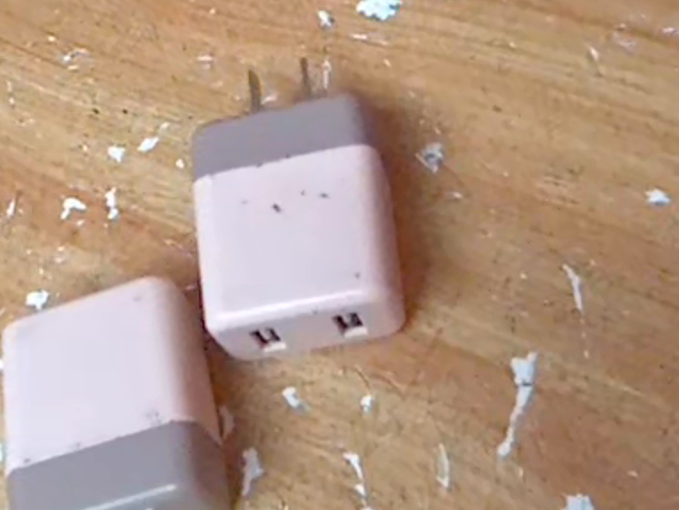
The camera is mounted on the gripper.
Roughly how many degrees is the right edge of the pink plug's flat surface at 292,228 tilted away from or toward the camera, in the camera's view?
toward the camera by 14 deg
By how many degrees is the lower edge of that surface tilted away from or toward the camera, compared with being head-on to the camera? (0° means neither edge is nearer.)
toward the camera by 21 deg
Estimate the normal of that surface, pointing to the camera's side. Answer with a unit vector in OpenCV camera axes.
(-0.19, -0.33, -0.92)
